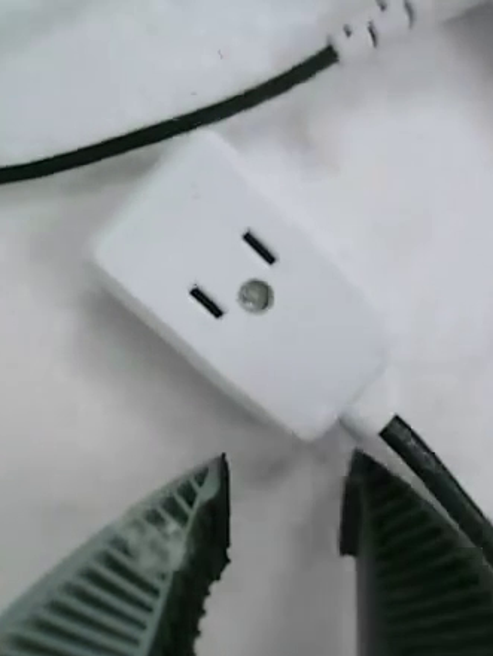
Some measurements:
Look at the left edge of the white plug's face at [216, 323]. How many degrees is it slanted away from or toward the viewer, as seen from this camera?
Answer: 1° toward.
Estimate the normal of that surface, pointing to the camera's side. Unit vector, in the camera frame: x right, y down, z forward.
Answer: (0.05, -0.02, -1.00)
